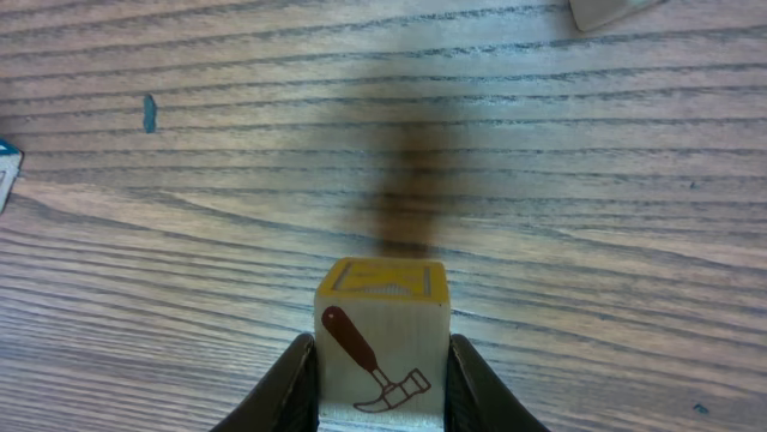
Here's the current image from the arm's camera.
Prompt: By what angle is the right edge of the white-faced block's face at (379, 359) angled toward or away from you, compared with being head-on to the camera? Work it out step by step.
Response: Normal (right, down, forward): (-0.06, 0.12, -0.99)
Result: 5° toward

